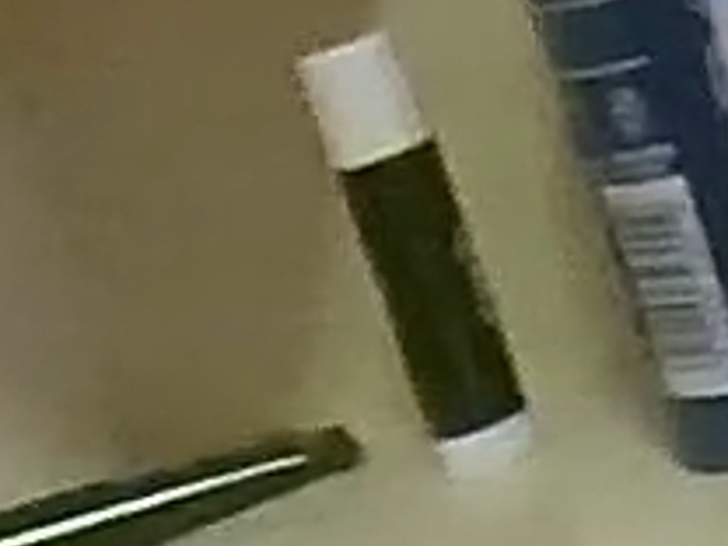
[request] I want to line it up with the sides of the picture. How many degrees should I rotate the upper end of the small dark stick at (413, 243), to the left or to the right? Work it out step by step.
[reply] Ends: upper (338, 39); lower (489, 447)
Result: turn it to the right by 20°
